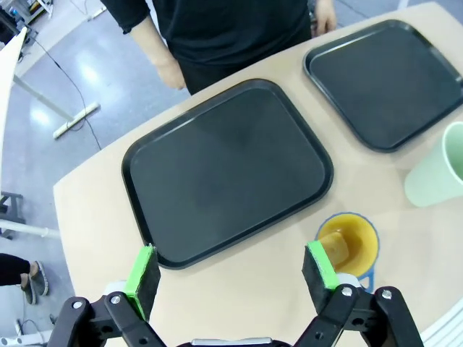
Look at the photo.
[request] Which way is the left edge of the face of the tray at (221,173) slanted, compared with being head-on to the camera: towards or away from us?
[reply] Away.
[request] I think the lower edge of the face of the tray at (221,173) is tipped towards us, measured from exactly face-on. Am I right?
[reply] Yes.
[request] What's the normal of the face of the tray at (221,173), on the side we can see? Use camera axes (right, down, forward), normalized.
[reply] [-0.21, -0.31, -0.93]
